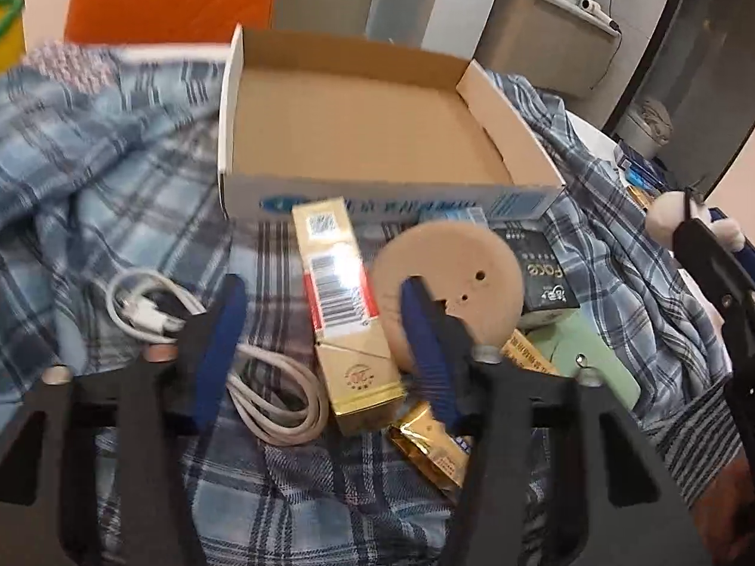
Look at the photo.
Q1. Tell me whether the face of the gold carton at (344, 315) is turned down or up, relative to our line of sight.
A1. up

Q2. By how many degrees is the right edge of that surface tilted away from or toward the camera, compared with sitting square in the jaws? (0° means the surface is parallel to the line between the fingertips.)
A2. 6° toward

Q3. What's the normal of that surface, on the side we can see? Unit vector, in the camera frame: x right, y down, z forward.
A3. [0.04, -0.52, -0.85]

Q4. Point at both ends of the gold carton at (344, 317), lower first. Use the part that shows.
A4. (369, 431) and (319, 201)

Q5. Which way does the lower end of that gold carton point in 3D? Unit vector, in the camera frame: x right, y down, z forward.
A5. [0.25, 0.83, -0.50]

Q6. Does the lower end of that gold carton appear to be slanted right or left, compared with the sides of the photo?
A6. right

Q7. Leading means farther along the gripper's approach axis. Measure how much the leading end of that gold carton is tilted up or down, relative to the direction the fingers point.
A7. 28° up

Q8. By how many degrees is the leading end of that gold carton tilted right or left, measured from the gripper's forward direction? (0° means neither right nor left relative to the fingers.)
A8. 10° left

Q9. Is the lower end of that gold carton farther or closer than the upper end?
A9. closer

